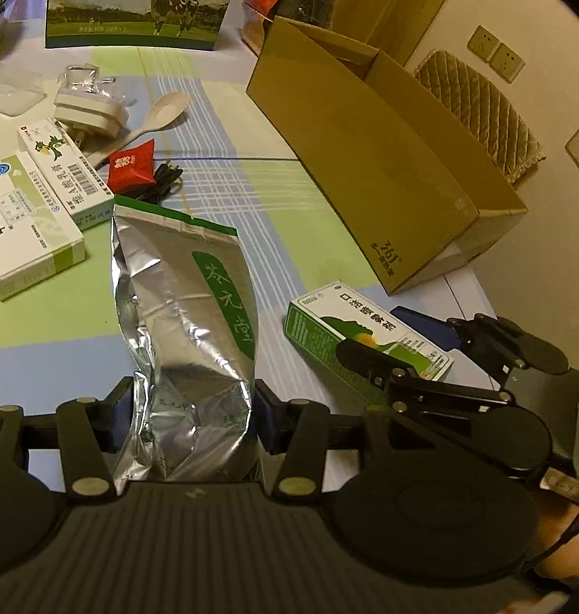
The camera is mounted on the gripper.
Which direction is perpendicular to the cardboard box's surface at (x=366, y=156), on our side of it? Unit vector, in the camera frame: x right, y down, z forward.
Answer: x=-0.79, y=0.24, z=-0.56
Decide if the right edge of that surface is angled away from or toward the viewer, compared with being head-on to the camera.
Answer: toward
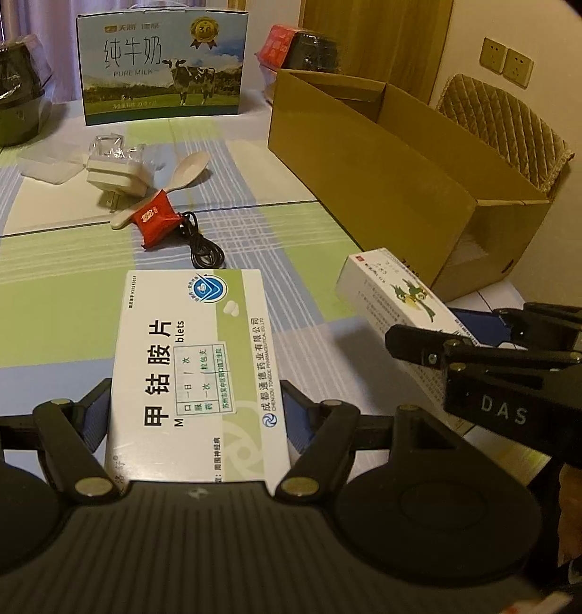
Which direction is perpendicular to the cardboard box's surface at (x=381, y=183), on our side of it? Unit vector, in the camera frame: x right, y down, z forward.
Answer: x=-0.87, y=0.23, z=-0.43
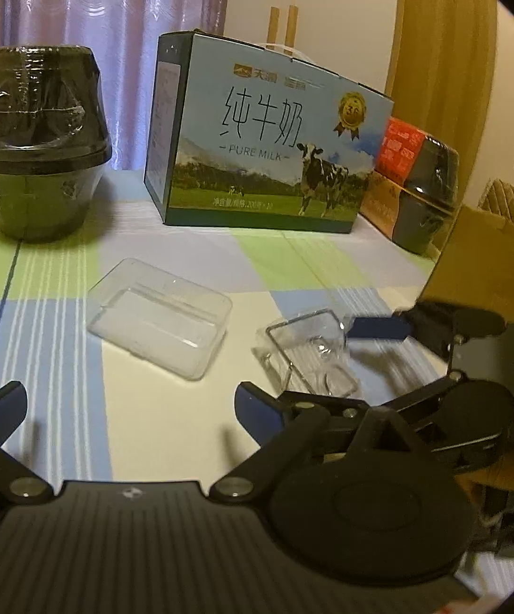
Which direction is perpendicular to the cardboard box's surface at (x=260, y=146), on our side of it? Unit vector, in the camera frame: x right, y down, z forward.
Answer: x=0.41, y=0.64, z=-0.65
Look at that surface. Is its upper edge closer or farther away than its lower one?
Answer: closer
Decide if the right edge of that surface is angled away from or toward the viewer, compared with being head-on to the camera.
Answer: away
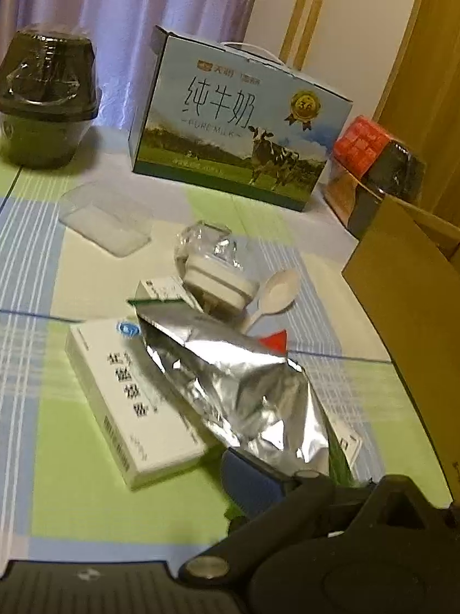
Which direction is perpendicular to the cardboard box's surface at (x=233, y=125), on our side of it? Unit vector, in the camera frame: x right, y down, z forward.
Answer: x=0.23, y=0.70, z=-0.67
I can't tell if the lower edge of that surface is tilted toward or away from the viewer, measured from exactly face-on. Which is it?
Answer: away
